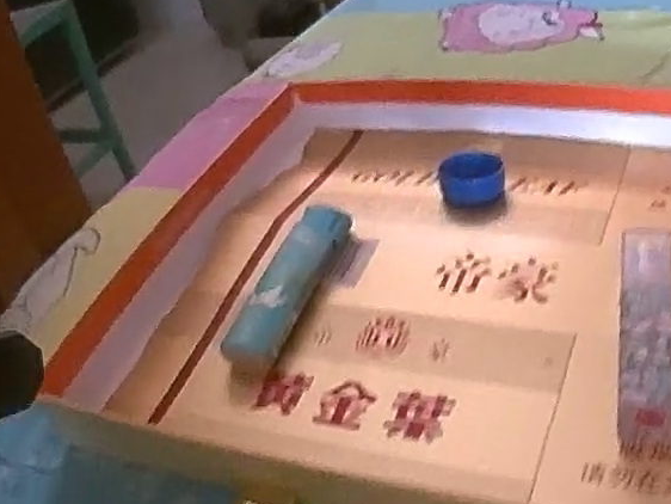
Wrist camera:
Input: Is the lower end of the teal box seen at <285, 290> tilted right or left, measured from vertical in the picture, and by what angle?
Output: 33° left
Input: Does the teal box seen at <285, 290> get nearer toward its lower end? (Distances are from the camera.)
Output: yes
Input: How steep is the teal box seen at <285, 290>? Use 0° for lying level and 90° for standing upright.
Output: 4°
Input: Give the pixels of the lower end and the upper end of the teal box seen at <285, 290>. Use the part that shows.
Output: <233, 373> and <339, 208>
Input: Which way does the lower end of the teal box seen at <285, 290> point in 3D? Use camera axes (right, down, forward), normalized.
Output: (-0.43, 0.67, -0.60)
